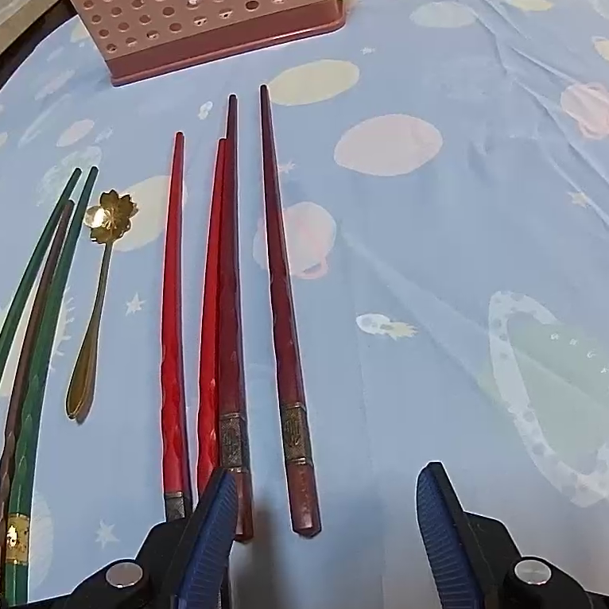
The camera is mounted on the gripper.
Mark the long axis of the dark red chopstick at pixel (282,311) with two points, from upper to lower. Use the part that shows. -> (263,86) and (307,536)
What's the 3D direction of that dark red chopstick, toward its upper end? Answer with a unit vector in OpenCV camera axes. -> [-0.10, -0.79, 0.60]
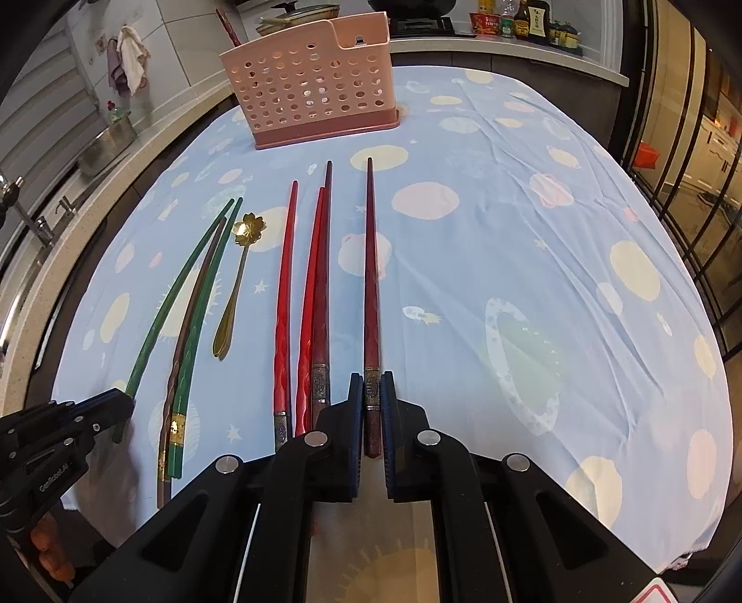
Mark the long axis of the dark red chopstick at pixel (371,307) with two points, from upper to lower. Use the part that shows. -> (370,157) and (373,458)
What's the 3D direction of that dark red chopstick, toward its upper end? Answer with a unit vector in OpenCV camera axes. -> [-0.01, -0.81, 0.59]
